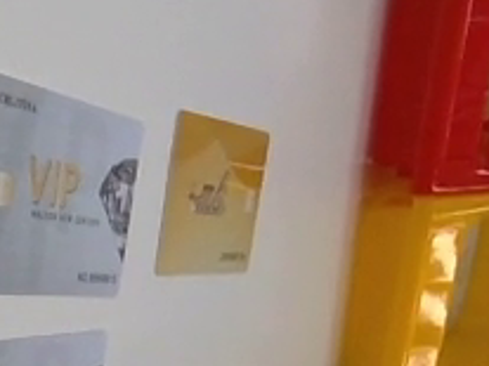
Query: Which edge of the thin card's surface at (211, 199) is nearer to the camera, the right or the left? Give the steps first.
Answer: Normal (right, down, forward): [0.94, 0.08, -0.34]
Result: Left
